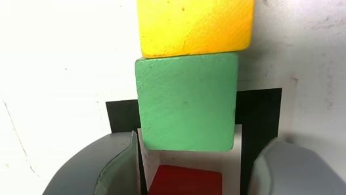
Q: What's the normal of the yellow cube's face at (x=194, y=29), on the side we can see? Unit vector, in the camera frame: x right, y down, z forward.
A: (-0.16, 0.27, -0.95)
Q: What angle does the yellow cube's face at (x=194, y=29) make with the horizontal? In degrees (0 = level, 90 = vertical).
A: 1 degree
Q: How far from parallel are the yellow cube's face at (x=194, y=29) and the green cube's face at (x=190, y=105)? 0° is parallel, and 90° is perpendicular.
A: 1 degree
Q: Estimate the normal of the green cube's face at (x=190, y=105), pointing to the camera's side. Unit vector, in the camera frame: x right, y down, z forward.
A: (-0.16, 0.25, -0.96)
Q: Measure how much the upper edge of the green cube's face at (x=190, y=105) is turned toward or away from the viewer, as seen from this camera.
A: toward by 16 degrees
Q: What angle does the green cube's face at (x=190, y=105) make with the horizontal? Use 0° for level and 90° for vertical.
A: 1 degree
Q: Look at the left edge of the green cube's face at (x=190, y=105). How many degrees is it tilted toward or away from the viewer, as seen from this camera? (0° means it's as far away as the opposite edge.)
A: away by 6 degrees
